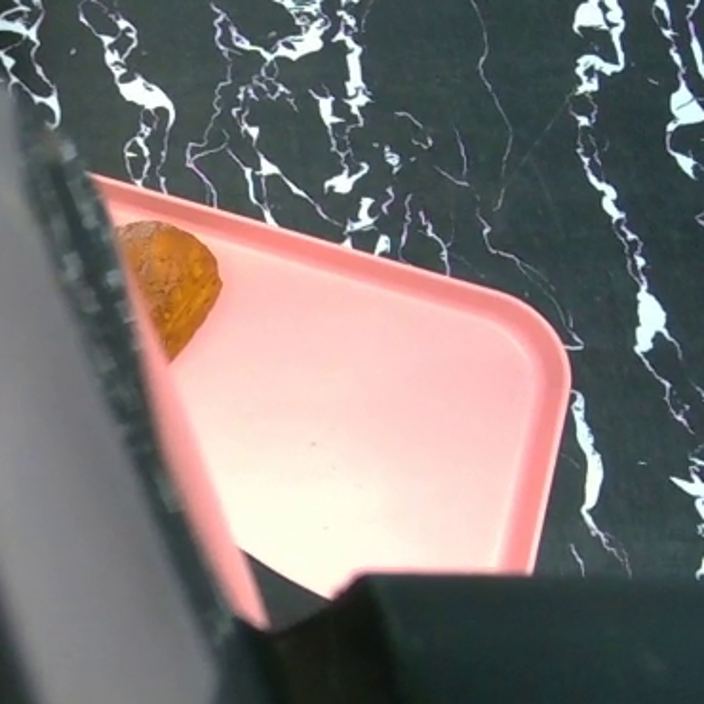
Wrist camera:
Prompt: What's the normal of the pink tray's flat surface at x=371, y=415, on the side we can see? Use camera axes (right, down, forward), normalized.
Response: [0.25, -0.33, -0.91]

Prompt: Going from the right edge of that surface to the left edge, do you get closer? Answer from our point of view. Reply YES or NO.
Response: YES

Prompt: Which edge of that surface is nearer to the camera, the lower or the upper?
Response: the lower edge

